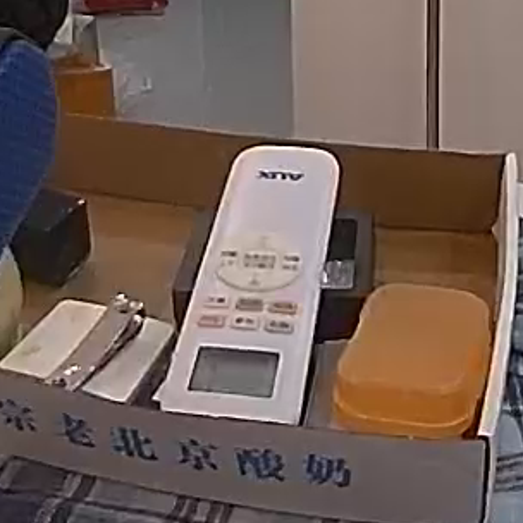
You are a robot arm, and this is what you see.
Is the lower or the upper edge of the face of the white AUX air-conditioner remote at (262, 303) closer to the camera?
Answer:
lower
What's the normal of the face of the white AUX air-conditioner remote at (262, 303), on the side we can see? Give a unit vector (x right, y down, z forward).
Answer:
[-0.05, -0.74, -0.67]
